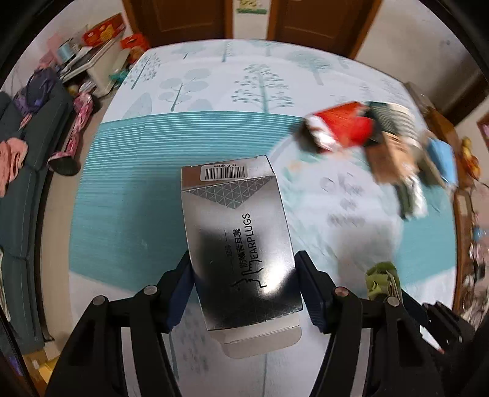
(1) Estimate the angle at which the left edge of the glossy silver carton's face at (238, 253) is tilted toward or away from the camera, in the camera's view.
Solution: 1° toward the camera
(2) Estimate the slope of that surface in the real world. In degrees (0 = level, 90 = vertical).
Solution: 3°
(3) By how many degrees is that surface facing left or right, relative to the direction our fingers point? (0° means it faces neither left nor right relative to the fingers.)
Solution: 2° right
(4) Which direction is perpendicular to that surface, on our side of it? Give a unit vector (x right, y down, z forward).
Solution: (0.04, -0.26, -0.97)
